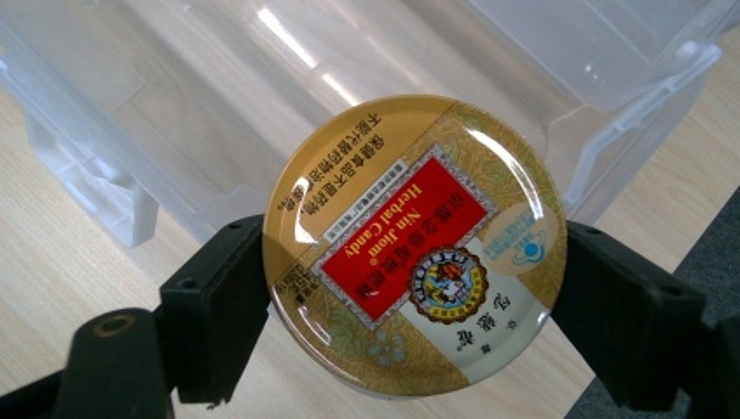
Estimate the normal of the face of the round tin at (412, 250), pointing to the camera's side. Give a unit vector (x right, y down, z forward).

x=-0.03, y=0.00, z=-1.00

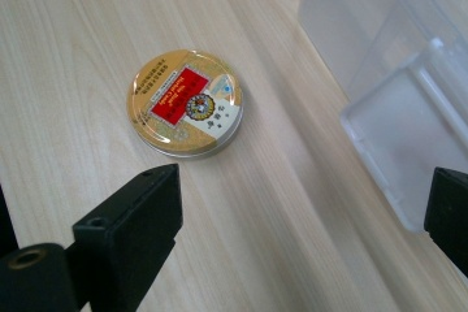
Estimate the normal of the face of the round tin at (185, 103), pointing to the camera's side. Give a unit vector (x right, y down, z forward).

x=-0.07, y=-0.28, z=-0.96

